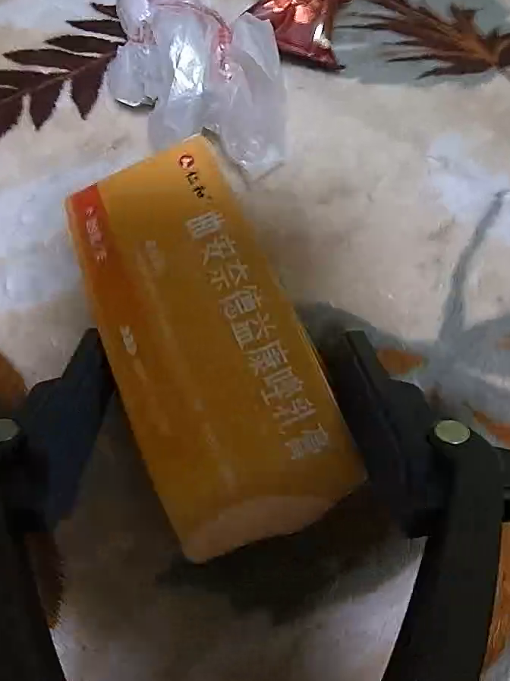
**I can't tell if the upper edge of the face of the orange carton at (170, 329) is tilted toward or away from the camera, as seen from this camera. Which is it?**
Away from the camera.

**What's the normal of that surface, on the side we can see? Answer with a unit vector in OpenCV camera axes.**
[-0.05, -0.28, -0.96]

